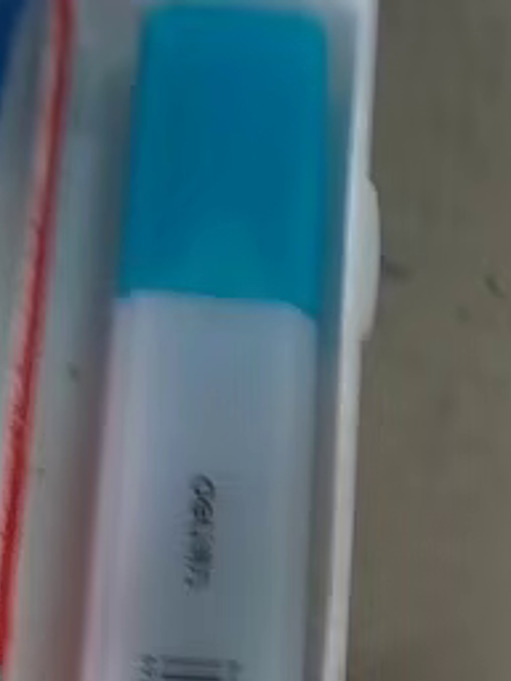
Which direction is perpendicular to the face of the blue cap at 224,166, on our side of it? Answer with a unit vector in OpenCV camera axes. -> [0.02, -0.44, -0.90]
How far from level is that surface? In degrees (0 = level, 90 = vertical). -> 6°.
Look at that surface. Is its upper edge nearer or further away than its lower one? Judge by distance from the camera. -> Further away.
